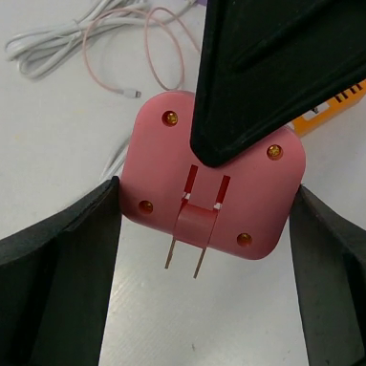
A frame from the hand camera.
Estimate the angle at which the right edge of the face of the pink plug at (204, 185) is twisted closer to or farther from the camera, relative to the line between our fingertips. 4° closer to the camera
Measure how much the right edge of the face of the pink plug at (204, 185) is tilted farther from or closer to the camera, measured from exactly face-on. 8° closer to the camera
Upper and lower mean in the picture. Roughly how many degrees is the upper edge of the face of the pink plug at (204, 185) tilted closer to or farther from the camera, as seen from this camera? 16° closer to the camera
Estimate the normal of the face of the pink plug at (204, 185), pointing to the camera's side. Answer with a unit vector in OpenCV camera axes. (-0.19, 0.26, -0.95)
